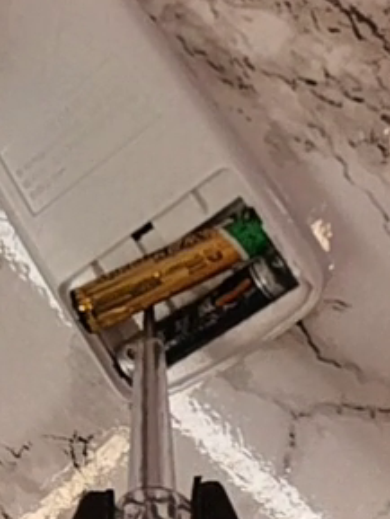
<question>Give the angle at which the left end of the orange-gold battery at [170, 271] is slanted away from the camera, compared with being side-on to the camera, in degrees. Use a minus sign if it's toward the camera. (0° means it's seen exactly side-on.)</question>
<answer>7</answer>
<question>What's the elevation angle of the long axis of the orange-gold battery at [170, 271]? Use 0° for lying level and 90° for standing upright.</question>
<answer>12°</answer>
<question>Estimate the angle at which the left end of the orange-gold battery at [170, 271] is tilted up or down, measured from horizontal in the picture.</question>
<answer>26° down</answer>
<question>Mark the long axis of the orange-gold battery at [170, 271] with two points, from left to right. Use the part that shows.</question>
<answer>[78, 314] and [262, 226]</answer>
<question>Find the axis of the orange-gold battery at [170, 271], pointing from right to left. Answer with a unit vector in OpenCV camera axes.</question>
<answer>(-0.90, 0.43, 0.07)</answer>
